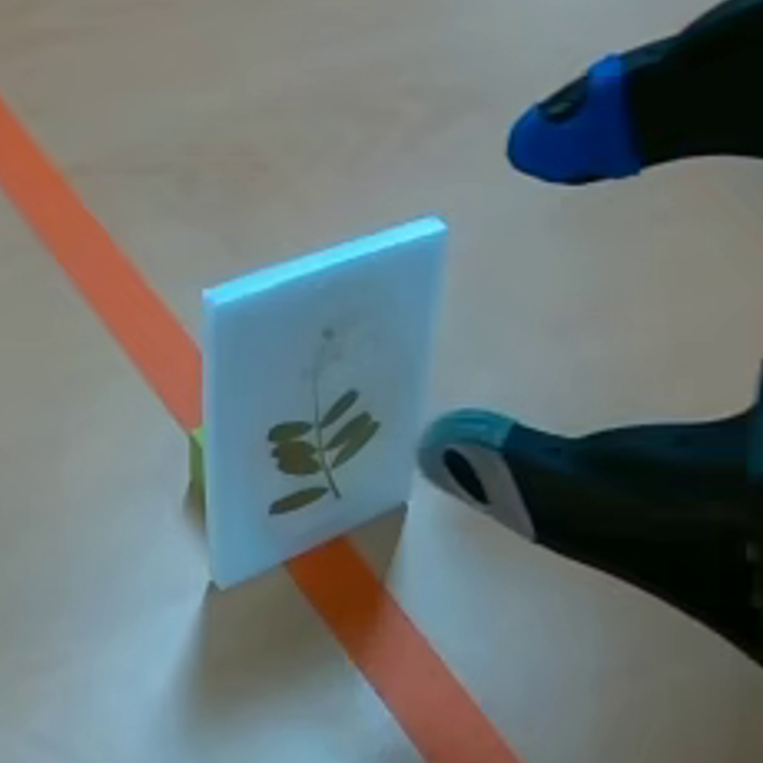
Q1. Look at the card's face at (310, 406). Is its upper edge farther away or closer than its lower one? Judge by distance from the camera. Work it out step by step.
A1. Normal (right, down, forward): (0.55, 0.60, -0.58)
Result: closer

